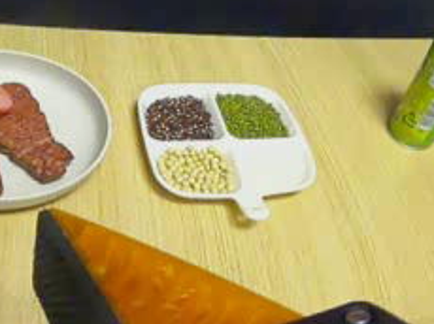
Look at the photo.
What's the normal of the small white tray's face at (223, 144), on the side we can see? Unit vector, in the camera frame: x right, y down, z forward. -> [0.30, -0.66, -0.69]
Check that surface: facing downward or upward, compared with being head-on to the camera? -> Upward
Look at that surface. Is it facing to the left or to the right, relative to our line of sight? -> To the right
